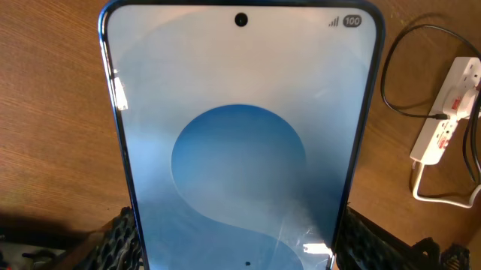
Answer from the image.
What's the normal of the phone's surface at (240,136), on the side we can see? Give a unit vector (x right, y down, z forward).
(-0.01, 0.37, -0.93)
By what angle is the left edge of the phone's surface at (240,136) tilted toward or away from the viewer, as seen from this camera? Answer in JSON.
{"direction": "away", "degrees": 1}
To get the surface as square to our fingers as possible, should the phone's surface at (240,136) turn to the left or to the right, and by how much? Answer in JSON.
{"turn": "none", "degrees": 0}
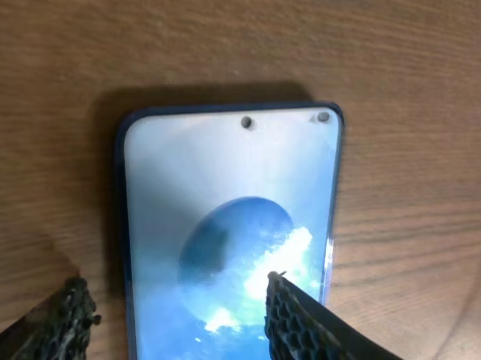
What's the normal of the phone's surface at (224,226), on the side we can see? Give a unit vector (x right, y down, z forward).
(0.48, 0.26, -0.84)
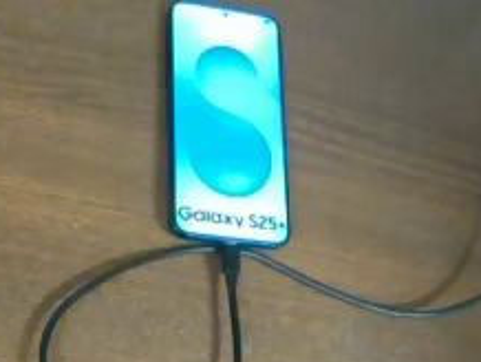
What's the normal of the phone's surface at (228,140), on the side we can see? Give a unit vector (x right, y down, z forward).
(0.46, -0.42, -0.78)
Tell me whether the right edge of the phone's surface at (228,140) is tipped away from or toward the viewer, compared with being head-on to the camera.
Away
